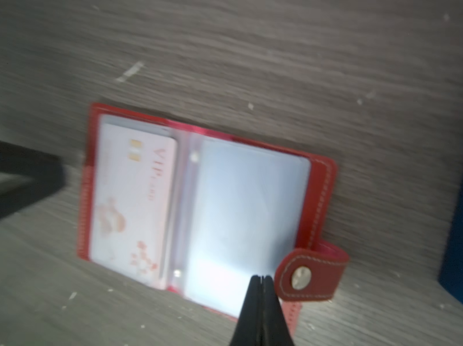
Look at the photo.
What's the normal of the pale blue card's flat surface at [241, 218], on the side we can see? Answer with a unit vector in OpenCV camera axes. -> [-0.38, 0.10, -0.92]
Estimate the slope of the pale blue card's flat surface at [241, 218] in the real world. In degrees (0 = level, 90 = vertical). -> 2 degrees
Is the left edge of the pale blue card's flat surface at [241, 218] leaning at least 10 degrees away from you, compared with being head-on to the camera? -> Yes
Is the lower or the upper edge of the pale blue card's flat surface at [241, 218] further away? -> The lower edge
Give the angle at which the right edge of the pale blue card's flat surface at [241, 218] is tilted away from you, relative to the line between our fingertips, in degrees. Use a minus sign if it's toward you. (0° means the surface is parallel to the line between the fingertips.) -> -13
